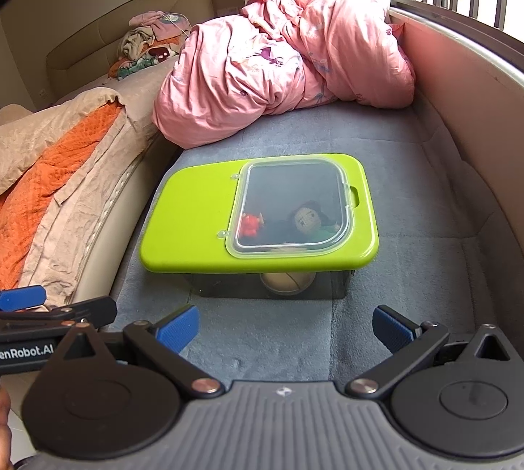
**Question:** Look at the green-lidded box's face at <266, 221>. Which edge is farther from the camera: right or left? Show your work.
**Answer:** Normal (right, down, forward): [-0.18, -0.58, -0.79]
Result: Left

